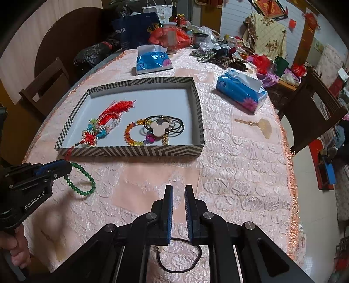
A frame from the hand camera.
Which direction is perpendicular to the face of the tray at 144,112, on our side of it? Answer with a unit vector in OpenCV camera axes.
[-0.02, -0.57, -0.82]
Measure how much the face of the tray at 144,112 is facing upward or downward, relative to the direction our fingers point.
Upward by 44°.
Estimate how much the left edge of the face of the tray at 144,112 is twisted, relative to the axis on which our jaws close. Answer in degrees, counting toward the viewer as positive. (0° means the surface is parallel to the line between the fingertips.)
-1
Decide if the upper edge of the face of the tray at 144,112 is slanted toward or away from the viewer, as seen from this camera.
Away from the viewer.
